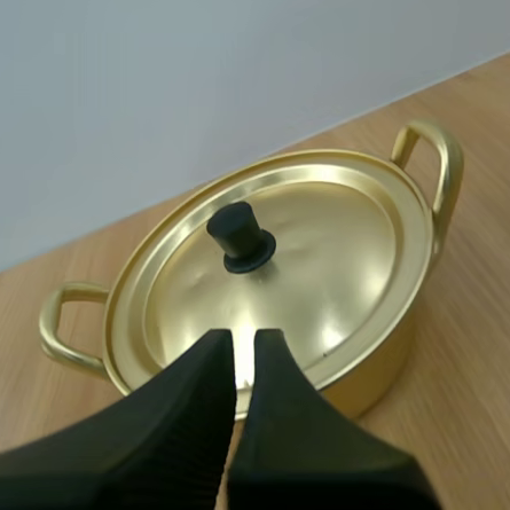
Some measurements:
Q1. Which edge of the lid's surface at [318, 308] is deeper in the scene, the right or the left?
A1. The left edge

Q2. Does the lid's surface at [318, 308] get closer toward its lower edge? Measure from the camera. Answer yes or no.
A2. Yes

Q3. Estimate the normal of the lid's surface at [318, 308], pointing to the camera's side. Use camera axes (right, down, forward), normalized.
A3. (-0.37, -0.70, -0.61)

